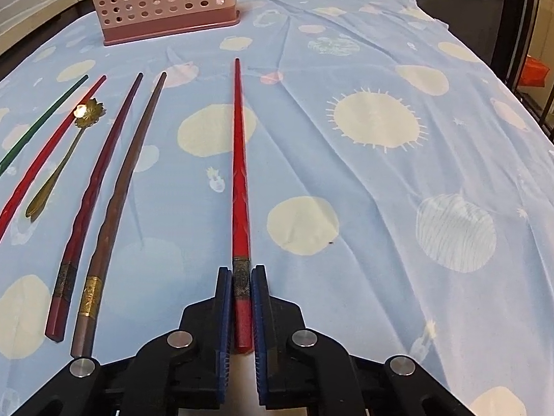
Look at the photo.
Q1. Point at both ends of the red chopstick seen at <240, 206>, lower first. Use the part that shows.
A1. <243, 354> and <237, 58>

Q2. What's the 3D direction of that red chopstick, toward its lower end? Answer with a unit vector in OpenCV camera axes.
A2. [0.09, 0.75, -0.65]

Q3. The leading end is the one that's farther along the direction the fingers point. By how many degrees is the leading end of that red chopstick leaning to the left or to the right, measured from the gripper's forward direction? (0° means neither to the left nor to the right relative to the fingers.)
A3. left by 1°

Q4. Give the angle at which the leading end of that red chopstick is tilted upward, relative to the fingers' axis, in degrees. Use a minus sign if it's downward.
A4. 32

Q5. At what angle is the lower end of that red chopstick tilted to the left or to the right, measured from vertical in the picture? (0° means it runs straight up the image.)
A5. right by 1°

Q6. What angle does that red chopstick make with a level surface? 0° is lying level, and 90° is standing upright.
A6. 2°

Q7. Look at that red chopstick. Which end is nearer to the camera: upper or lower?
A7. lower

